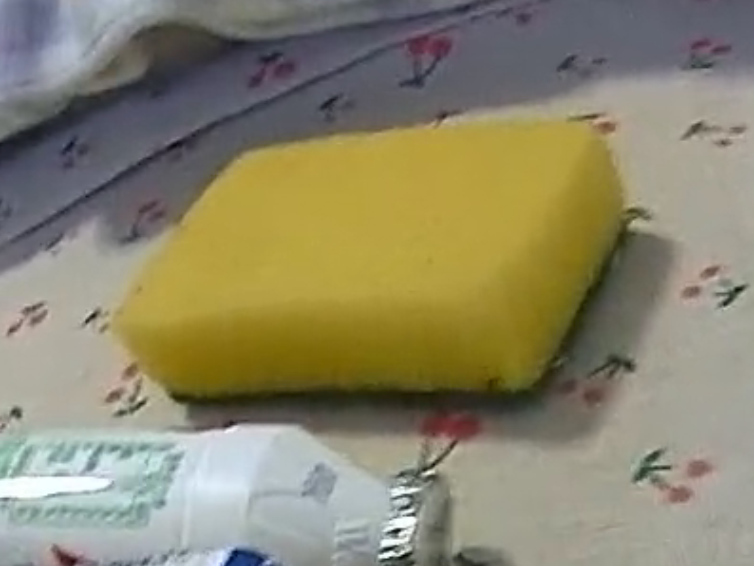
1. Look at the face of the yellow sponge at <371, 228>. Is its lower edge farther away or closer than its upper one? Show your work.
Normal (right, down, forward): (-0.38, -0.71, -0.59)
Result: Closer
